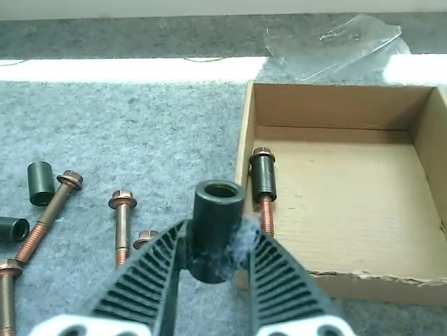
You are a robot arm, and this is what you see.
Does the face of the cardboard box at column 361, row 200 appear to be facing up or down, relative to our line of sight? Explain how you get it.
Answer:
Normal (right, down, forward): x=-0.07, y=-0.61, z=-0.79
Result: Up
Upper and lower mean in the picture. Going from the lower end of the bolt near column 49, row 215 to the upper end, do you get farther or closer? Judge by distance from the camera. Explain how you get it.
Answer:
Ends: upper column 76, row 172; lower column 20, row 262
Axis, lower to upper (right, down, forward): x=0.29, y=-0.82, z=0.50
Result: Farther
